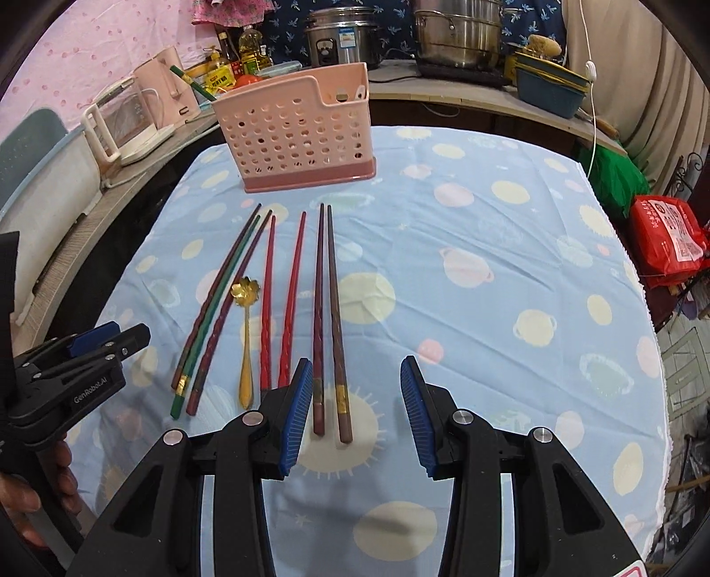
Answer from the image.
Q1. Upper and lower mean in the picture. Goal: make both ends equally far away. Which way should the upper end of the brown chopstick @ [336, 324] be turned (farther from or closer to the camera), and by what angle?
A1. turn it 37 degrees closer to the camera

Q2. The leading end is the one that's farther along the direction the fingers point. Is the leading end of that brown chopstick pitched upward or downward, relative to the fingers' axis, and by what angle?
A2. 40 degrees up

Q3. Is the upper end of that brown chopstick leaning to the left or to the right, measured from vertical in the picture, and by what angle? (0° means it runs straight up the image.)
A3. 4 degrees left

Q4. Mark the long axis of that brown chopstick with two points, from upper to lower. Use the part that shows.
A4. [329, 205] and [346, 443]

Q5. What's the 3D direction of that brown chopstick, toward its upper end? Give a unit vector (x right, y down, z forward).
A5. (-0.10, -0.79, 0.61)

